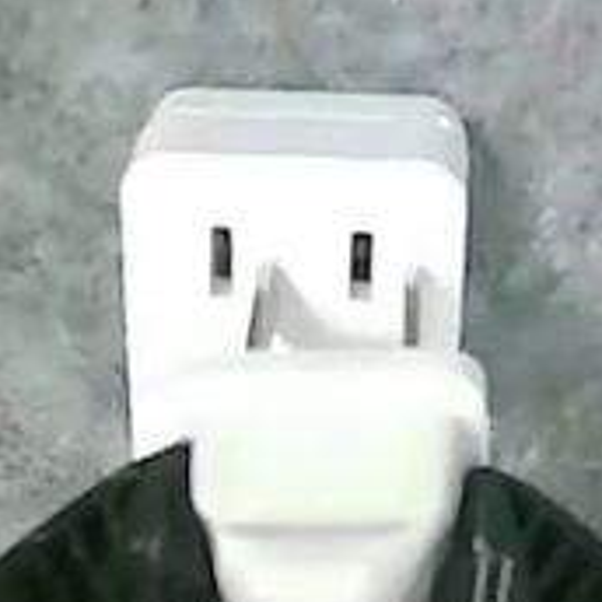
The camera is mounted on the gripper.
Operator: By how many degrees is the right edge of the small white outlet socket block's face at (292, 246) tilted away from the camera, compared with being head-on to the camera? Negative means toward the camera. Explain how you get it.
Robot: Normal (right, down, forward): x=-0.09, y=0.40, z=-0.91
Result: -6
